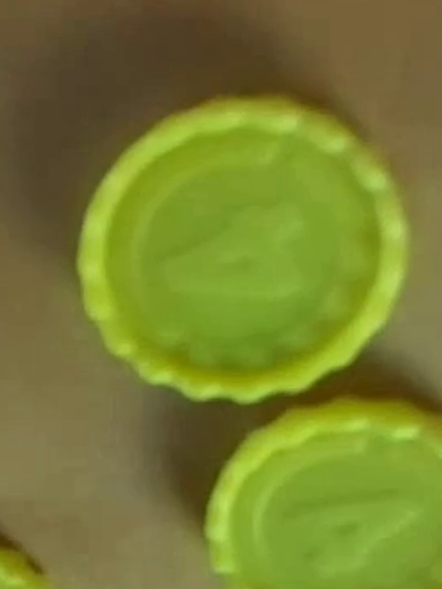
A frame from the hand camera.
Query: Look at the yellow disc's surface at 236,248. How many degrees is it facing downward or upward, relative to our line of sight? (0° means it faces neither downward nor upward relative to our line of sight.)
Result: 21 degrees down
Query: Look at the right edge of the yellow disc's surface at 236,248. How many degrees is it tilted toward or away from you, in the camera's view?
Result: 5 degrees toward
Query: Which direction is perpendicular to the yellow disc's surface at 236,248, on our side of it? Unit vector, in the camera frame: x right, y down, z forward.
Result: [-0.10, 0.38, -0.92]
